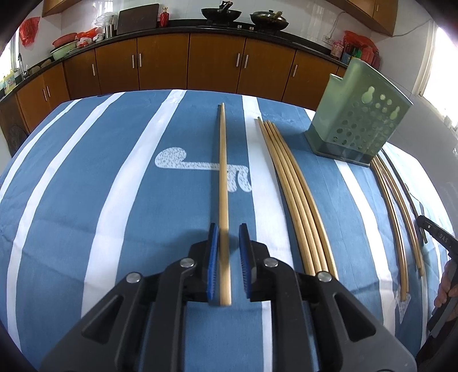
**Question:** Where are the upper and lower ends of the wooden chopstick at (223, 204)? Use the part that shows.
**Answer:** (222, 103) and (225, 305)

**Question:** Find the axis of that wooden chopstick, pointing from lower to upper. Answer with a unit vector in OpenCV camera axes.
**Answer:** [-0.03, -0.78, 0.63]

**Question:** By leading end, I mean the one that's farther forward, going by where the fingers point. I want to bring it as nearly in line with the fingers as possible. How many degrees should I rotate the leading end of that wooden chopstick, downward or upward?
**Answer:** Turn it downward by 36°

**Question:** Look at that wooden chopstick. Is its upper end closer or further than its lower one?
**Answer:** Further

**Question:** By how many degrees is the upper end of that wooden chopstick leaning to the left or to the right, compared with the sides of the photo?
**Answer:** To the left by 1°

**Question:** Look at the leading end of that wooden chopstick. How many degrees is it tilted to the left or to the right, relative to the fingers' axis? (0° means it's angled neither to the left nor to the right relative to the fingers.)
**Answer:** To the left by 2°

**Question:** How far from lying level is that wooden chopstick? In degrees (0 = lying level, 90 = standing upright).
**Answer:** 1°

